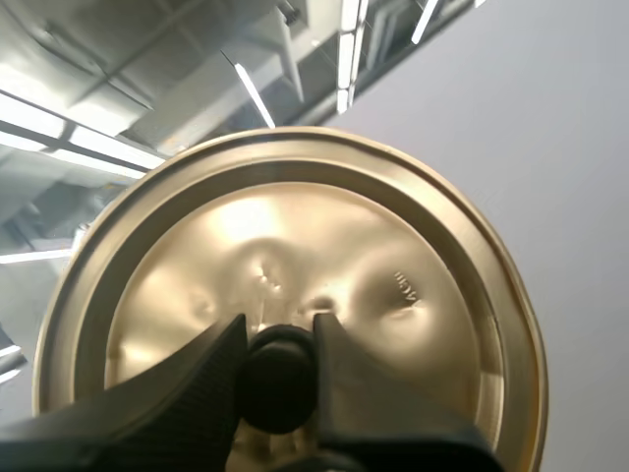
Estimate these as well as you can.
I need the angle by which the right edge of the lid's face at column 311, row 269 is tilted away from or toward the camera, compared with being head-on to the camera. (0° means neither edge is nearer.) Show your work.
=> Normal (right, down, forward): x=-0.09, y=-0.12, z=-0.99
Result: toward the camera by 5°
